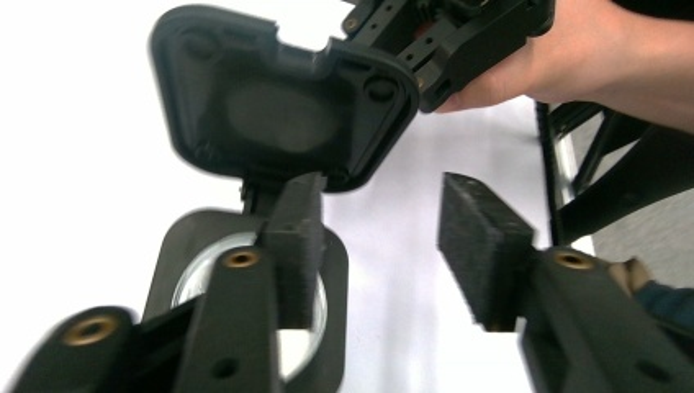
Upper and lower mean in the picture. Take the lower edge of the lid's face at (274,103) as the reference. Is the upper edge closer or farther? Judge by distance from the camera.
Closer.
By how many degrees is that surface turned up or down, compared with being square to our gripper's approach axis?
Down by 43°.
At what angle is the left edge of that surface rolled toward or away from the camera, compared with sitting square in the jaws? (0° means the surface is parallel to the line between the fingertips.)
Away by 3°.
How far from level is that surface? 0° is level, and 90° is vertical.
85°.
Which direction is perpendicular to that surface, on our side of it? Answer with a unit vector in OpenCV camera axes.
[-0.06, 0.87, -0.50]
